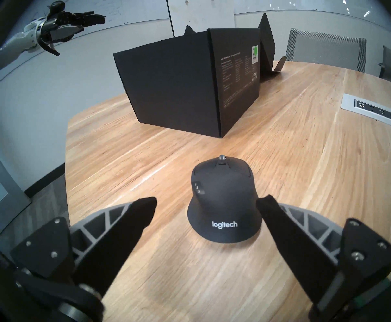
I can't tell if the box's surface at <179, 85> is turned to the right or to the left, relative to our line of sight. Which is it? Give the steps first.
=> Normal (right, down, forward): x=-0.55, y=0.62, z=-0.56
Result: to the left
